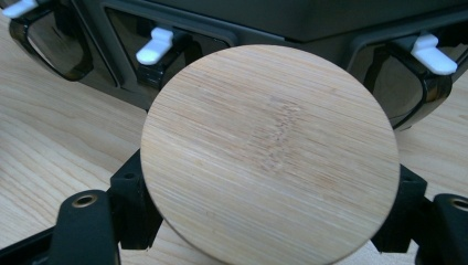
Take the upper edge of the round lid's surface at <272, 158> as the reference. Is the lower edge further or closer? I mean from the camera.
Closer.
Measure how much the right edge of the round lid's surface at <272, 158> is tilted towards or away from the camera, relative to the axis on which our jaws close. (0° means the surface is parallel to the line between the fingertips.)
Towards the camera by 2 degrees.
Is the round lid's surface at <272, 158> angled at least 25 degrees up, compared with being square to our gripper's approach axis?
Yes.
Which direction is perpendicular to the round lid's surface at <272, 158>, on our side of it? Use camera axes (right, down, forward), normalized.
x=-0.02, y=-0.39, z=-0.92
